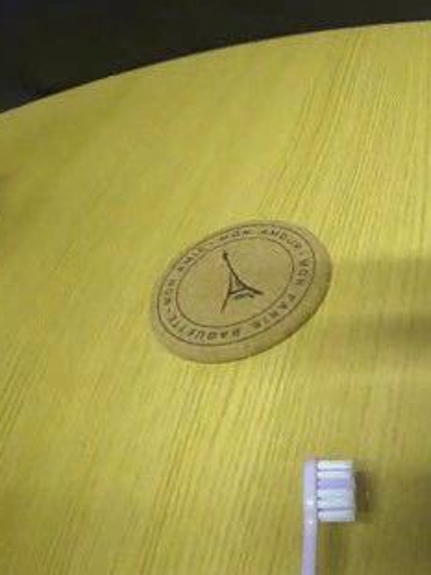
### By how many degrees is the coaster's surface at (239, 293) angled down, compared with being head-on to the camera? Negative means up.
-41

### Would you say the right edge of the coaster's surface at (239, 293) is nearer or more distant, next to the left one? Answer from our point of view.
Nearer.

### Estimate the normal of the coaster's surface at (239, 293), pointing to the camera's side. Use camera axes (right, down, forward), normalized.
x=-0.39, y=-0.61, z=-0.69

